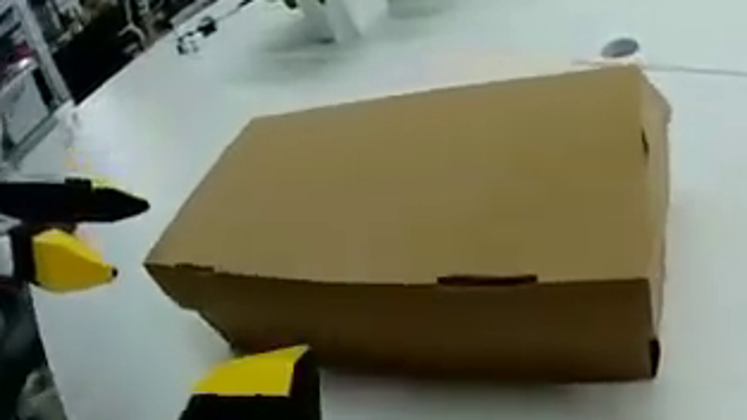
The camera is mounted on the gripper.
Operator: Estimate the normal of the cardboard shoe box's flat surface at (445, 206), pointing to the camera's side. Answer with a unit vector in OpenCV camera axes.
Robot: x=-0.41, y=-0.71, z=-0.57
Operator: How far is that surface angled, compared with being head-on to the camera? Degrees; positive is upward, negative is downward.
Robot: 49
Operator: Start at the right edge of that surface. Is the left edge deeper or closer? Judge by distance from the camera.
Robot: Deeper
